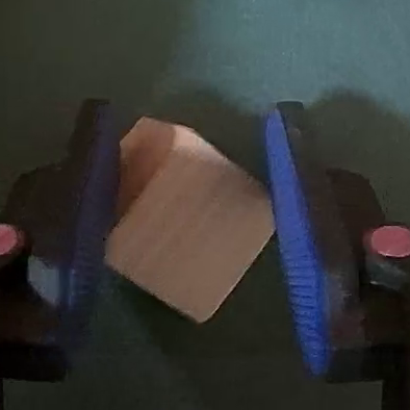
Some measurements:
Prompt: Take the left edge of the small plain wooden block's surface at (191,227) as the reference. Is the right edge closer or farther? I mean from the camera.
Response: farther

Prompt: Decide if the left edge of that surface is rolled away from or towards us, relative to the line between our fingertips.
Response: towards

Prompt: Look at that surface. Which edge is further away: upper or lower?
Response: lower

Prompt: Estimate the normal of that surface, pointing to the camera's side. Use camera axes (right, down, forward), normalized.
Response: x=0.26, y=0.14, z=-0.96

